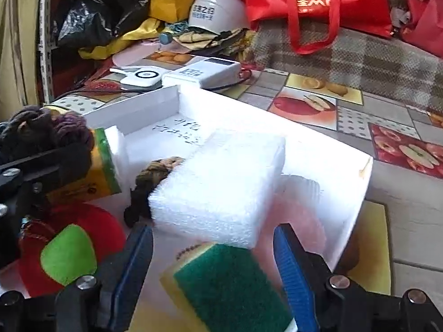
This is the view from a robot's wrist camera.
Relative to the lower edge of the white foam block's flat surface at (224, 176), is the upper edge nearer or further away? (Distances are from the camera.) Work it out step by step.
Normal (right, down, forward): [0.07, -0.85, -0.53]
Result: Further away.
